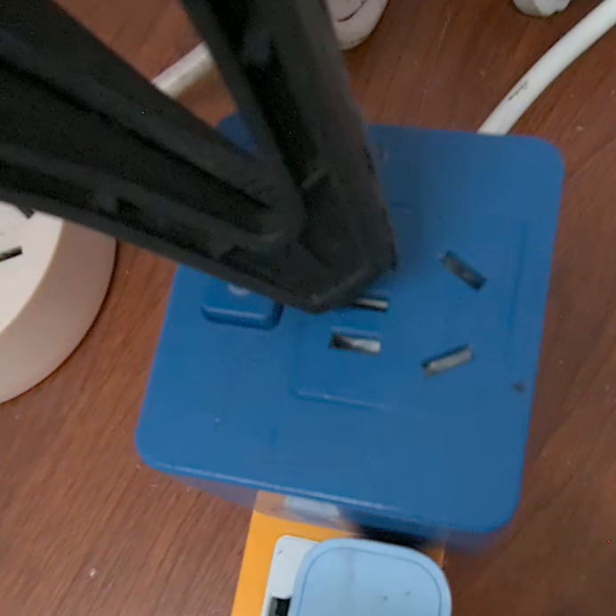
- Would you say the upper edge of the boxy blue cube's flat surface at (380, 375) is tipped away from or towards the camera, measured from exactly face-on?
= away
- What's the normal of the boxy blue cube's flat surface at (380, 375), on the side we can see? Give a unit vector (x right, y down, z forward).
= x=-0.21, y=-0.46, z=-0.87
